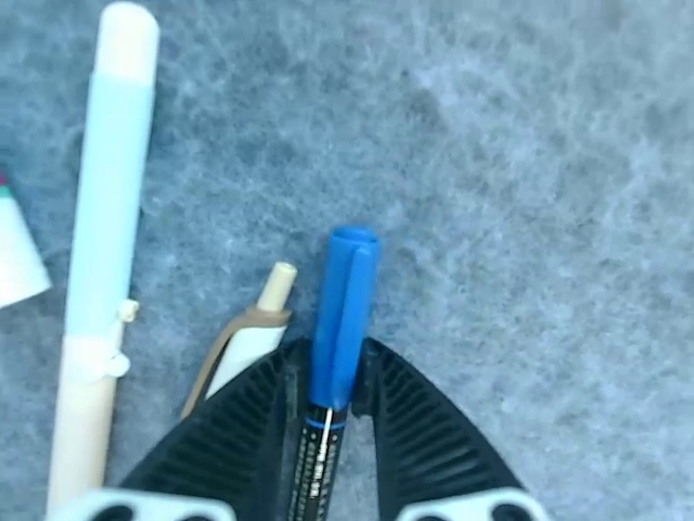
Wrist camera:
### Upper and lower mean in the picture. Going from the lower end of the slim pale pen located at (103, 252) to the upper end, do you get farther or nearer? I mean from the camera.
nearer

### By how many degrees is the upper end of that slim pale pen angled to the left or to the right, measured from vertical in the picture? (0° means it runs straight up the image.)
7° right

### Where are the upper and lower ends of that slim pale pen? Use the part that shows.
(135, 4) and (72, 510)

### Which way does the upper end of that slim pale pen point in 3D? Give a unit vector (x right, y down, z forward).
(0.22, -0.96, -0.19)

